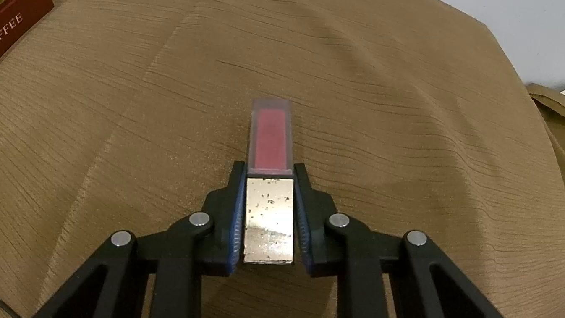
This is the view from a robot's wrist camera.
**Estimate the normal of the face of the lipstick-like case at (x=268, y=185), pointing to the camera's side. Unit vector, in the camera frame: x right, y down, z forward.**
[0.07, -0.45, -0.89]

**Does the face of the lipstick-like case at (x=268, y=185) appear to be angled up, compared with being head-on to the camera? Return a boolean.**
true

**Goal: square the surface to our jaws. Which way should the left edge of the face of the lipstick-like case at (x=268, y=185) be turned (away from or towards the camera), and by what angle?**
turn it 1 deg away from the camera

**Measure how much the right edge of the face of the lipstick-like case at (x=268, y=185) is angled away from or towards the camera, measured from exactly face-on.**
1 deg away from the camera

